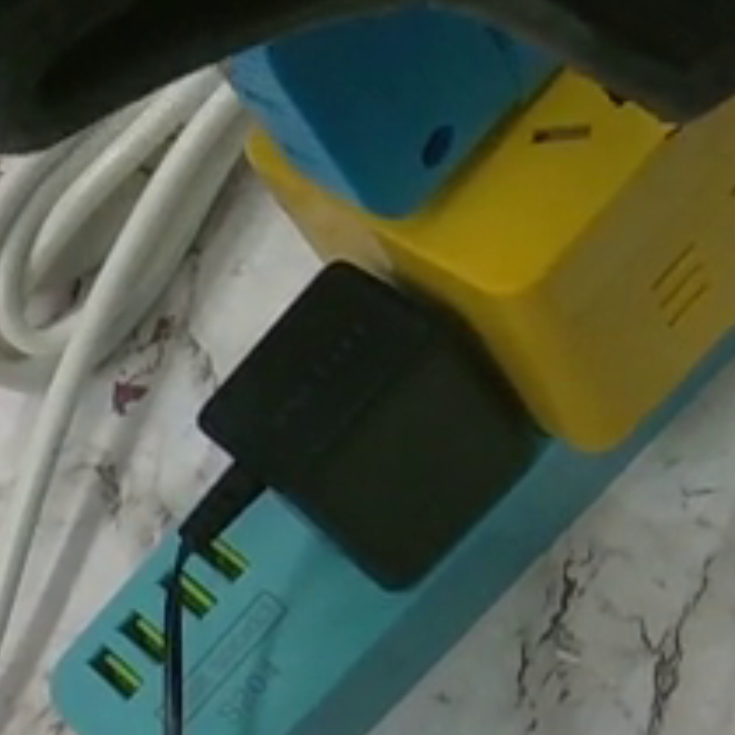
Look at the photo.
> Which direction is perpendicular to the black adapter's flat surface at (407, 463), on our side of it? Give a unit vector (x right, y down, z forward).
(0.62, 0.47, -0.63)
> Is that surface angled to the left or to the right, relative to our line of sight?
to the right
